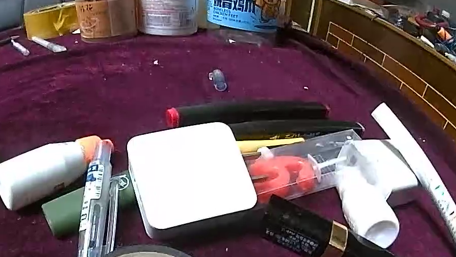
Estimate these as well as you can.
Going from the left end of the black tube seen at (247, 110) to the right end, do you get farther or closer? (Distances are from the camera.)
Farther

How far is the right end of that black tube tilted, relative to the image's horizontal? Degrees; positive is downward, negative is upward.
-3

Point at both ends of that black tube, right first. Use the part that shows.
(329, 110) and (166, 118)

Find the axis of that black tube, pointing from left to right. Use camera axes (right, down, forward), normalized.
[0.87, -0.11, 0.48]

